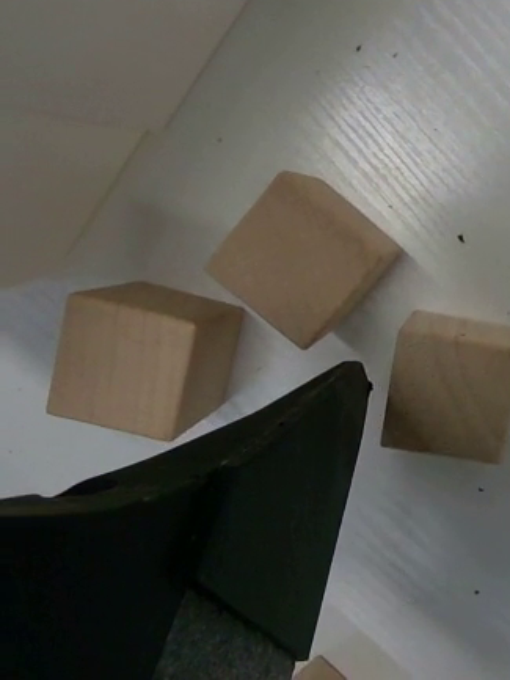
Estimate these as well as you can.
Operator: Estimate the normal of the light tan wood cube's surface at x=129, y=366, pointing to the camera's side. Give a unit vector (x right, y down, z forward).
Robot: (-0.36, 0.16, -0.92)
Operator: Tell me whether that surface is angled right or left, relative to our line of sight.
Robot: left
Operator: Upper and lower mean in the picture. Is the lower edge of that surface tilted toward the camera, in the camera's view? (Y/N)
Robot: N
